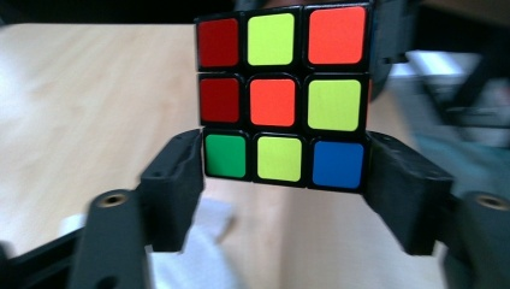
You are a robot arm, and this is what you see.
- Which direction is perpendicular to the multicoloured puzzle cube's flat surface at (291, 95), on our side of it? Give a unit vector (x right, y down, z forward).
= x=-0.28, y=0.25, z=-0.93
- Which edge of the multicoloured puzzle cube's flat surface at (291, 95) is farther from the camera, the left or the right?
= Left.
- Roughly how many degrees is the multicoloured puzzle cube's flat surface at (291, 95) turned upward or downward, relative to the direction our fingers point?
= Up by 3°.
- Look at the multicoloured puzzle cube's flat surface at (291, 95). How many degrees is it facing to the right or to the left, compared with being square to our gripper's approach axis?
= Left by 16°.
